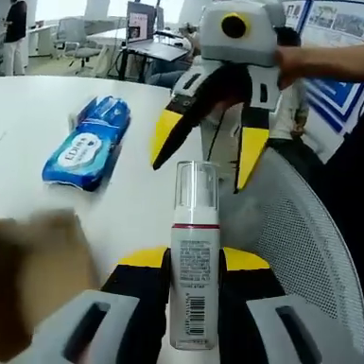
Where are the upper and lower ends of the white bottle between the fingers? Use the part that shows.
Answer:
(196, 162) and (194, 349)
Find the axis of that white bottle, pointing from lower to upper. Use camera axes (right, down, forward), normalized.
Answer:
[0.04, -0.93, 0.37]
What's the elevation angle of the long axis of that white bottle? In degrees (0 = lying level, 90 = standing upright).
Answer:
21 degrees.
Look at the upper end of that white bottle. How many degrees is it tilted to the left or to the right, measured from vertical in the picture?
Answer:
1 degree right.
